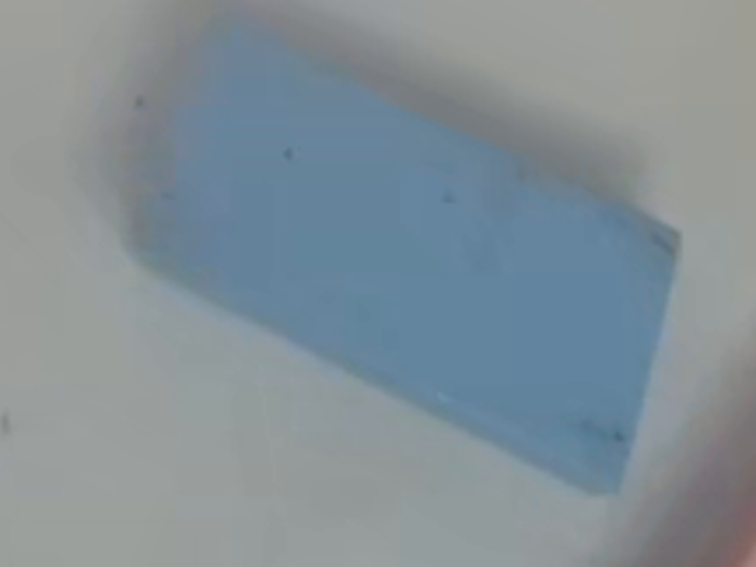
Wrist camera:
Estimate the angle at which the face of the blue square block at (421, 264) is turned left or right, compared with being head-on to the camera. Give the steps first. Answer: Normal (right, down, forward): x=0.13, y=-0.10, z=-0.99
Result: 8 degrees right.
